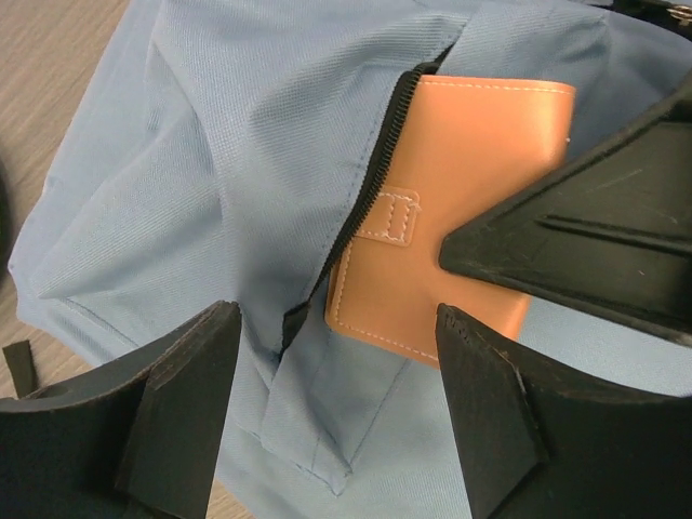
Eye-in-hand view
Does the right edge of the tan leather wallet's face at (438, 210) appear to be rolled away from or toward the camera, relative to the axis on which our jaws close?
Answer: Toward.
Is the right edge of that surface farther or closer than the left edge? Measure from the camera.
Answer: Closer.
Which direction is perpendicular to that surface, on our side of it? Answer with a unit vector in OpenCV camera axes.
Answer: [-0.47, 0.09, -0.88]
